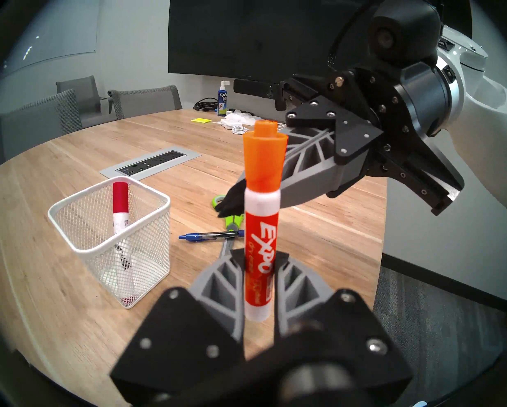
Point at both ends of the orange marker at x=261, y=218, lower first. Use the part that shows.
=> x=256, y=321 and x=267, y=120
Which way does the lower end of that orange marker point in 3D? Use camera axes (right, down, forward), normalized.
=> (-0.03, 0.89, 0.45)
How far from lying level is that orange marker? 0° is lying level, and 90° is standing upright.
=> 82 degrees
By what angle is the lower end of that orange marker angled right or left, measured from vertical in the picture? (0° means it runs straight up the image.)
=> Left by 3 degrees
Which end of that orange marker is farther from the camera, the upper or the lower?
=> The lower end
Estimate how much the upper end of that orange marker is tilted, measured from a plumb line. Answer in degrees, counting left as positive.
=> 5
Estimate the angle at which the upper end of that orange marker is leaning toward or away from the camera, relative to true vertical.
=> Away from the camera by 6 degrees
